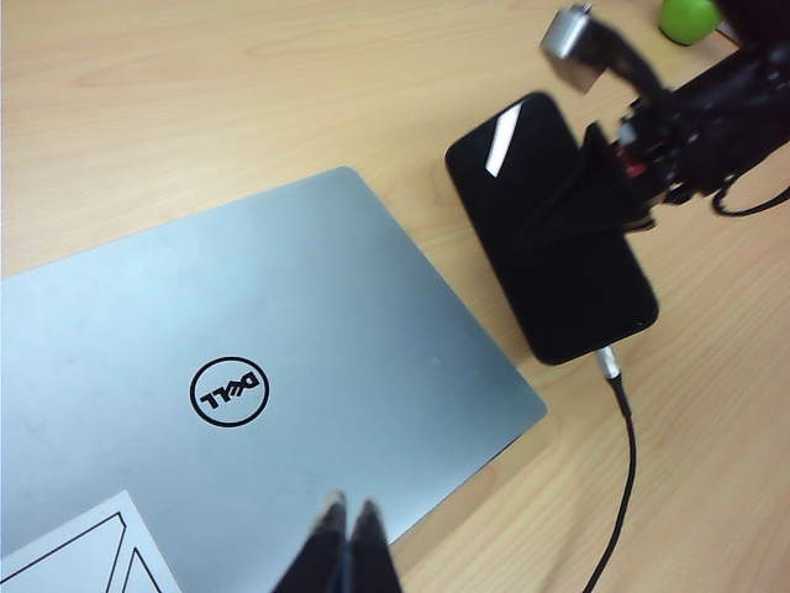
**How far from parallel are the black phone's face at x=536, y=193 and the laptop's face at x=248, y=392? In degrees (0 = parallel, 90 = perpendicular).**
58 deg.

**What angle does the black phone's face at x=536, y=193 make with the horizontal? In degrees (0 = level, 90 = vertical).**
58 deg.

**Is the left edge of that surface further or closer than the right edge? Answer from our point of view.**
Further.

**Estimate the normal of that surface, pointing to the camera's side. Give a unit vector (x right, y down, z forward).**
x=-0.56, y=-0.06, z=-0.82

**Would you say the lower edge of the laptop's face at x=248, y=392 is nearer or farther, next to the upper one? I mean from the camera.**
Nearer.

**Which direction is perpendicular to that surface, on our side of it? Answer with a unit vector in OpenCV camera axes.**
x=0.30, y=-0.52, z=-0.80

